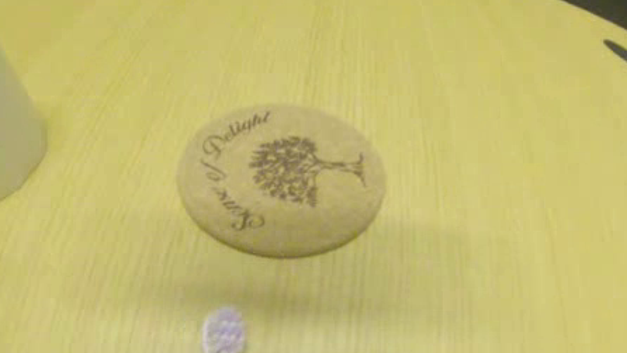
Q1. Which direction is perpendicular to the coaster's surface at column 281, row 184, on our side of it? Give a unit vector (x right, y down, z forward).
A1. (0.10, -0.64, -0.76)

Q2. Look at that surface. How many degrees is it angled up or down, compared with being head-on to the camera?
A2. Up by 39°.

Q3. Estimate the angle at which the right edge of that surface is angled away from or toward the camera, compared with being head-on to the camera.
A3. Away by 3°.

